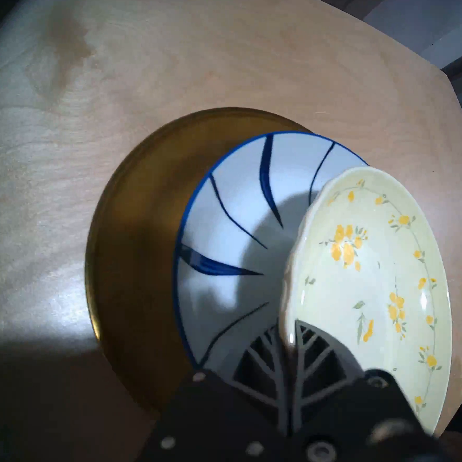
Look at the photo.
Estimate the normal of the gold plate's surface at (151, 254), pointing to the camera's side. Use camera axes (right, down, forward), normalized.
[0.35, -0.20, -0.91]
